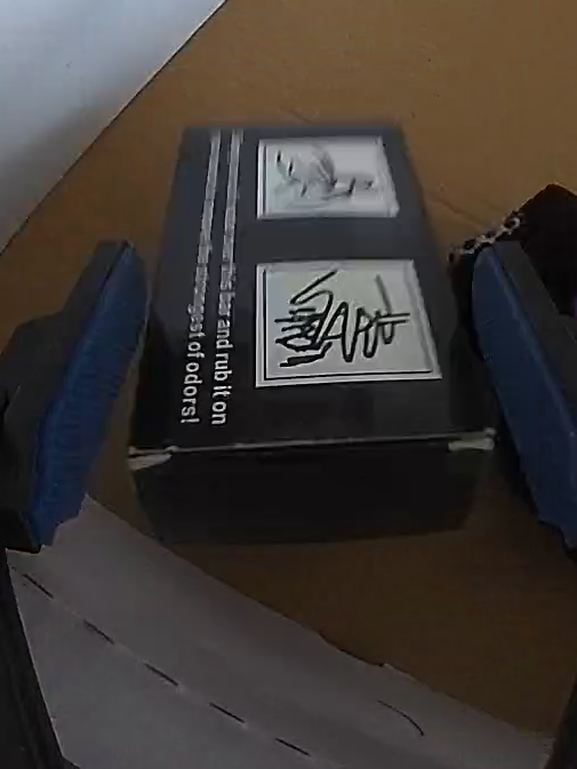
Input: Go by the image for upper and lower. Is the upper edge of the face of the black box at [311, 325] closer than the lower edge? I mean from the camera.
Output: No
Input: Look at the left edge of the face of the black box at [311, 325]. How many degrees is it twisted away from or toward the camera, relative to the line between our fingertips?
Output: 2 degrees away
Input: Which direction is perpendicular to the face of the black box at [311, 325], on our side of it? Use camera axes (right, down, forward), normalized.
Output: [-0.03, -0.62, -0.78]
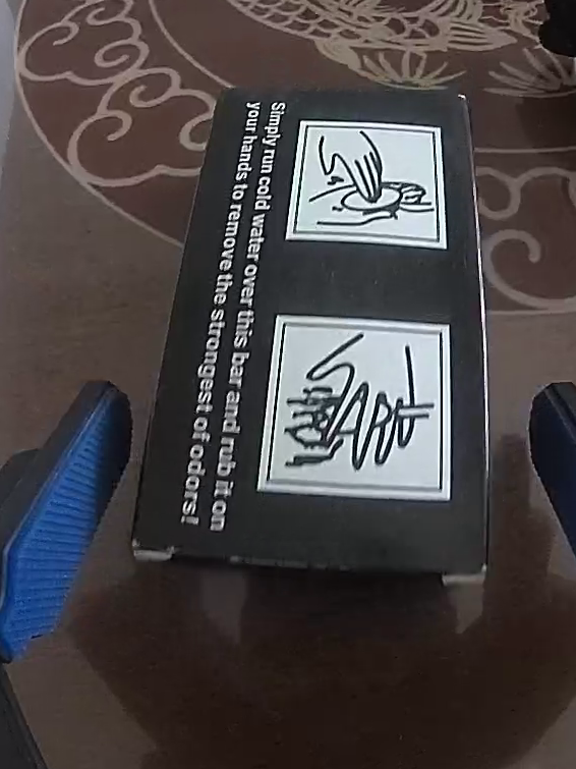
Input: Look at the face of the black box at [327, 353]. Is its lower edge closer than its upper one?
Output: Yes
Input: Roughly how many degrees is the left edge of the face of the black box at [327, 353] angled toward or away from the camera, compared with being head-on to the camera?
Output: 3 degrees away
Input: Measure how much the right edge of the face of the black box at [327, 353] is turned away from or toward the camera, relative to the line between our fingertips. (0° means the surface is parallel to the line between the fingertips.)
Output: 4 degrees toward
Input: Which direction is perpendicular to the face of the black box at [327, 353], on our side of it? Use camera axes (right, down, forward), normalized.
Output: [-0.10, -0.31, -0.95]
